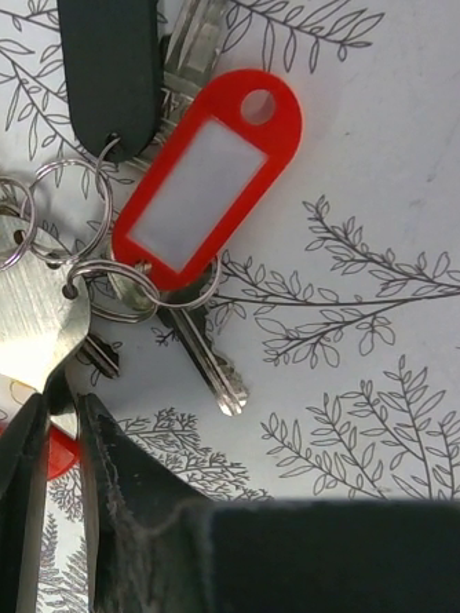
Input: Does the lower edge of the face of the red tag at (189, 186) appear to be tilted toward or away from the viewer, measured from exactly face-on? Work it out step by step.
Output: Normal (right, down, forward): [-0.07, 0.40, -0.91]
Result: Away
